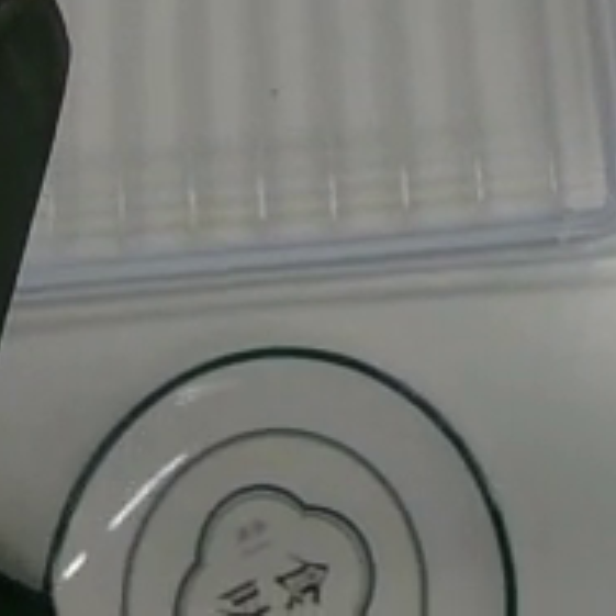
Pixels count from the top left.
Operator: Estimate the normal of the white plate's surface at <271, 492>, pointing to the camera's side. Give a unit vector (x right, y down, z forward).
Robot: x=-0.27, y=-0.01, z=-0.96
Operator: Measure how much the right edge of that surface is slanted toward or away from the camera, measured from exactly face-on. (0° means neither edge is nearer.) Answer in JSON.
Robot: {"direction": "toward", "degrees": 17}
